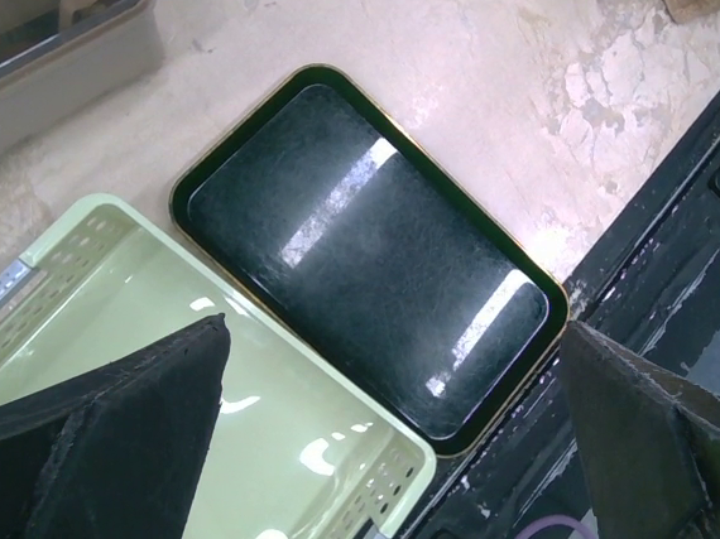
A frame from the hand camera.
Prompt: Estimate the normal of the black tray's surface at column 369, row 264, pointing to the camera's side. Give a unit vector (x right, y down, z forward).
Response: (0.12, -0.04, -0.99)

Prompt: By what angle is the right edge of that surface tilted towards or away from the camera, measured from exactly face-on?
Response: away by 8 degrees

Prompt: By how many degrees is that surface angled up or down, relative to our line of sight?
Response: up by 3 degrees

